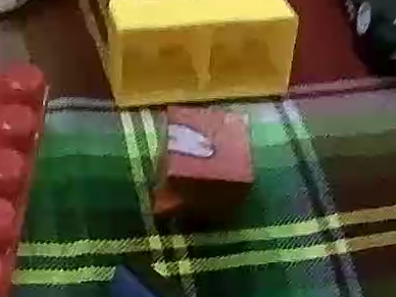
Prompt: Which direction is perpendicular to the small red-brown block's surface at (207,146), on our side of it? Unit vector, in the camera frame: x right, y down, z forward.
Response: x=0.22, y=-0.55, z=-0.80

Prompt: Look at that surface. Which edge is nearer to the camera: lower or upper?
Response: Lower.

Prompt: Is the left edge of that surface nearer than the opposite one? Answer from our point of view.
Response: Yes.

